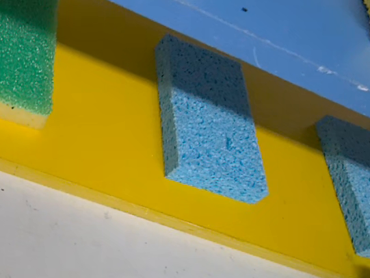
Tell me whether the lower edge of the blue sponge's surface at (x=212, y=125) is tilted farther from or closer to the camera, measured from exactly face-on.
closer to the camera

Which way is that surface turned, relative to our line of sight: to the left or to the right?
to the right

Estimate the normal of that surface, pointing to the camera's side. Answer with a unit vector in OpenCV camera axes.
x=0.60, y=-0.53, z=-0.60

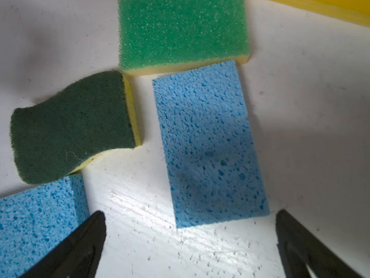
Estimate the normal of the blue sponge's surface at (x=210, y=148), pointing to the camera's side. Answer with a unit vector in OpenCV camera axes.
x=-0.17, y=-0.01, z=-0.99

